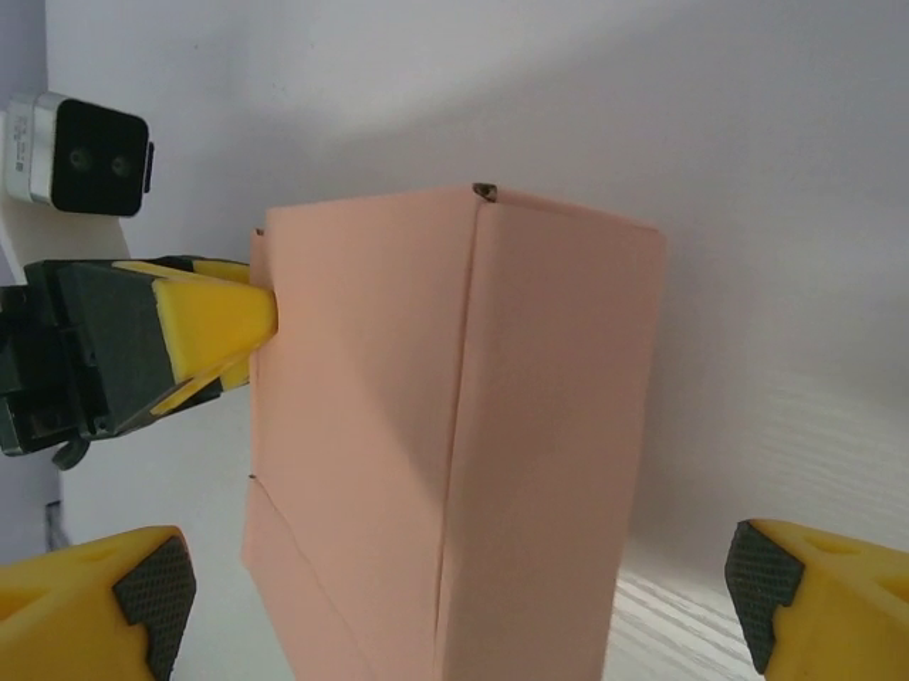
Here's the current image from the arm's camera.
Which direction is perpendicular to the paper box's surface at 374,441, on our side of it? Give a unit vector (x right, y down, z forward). (-0.84, 0.01, -0.55)
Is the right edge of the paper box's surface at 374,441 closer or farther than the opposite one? Closer
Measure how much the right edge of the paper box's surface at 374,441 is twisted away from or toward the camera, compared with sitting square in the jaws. 56° toward
